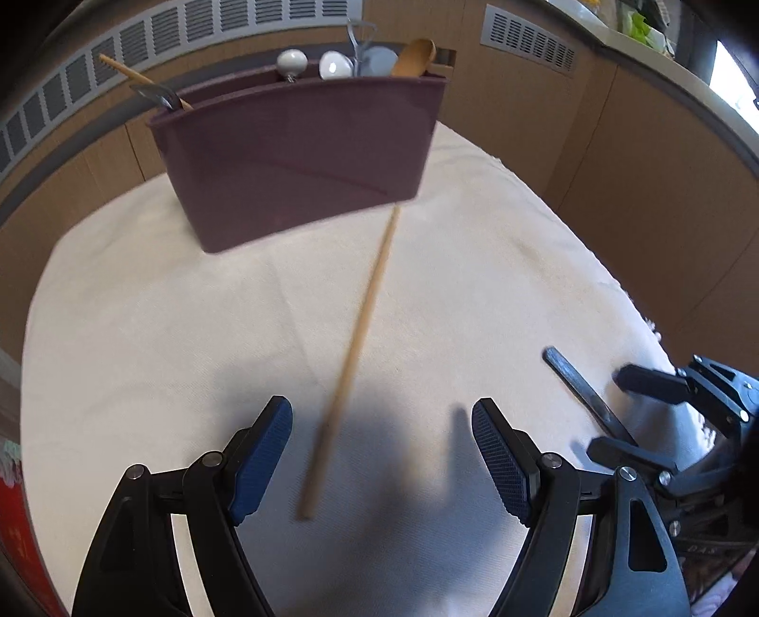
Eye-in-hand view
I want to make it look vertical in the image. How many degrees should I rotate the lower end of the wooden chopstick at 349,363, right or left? Turn it right by 17 degrees
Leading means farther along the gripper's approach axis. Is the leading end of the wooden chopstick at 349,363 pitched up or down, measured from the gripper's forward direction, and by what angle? Up by 42 degrees
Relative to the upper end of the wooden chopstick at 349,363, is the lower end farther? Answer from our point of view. Nope
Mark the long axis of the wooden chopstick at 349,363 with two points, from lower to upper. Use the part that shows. 304,520 and 399,206
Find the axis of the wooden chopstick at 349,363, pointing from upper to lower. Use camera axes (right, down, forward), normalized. (-0.23, 0.80, -0.56)
